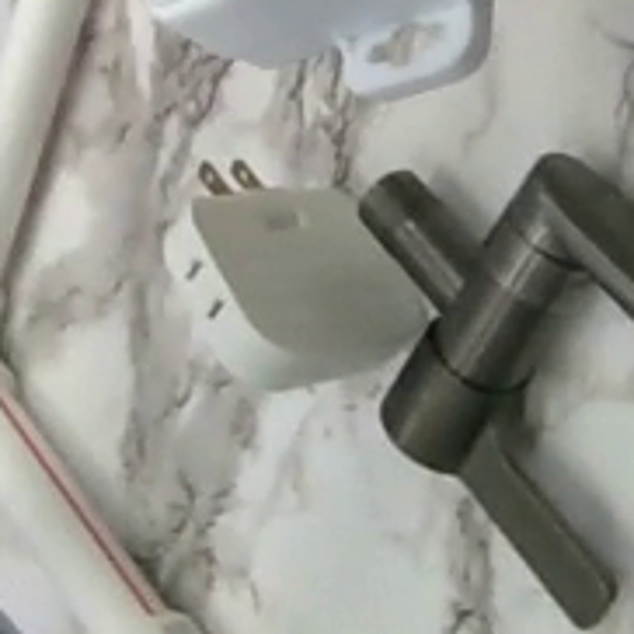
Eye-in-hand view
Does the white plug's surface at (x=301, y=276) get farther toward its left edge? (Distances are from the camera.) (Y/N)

N

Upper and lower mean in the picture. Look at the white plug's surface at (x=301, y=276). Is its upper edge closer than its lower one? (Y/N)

N

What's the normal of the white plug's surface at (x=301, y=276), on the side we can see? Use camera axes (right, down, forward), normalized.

[0.47, -0.62, -0.63]

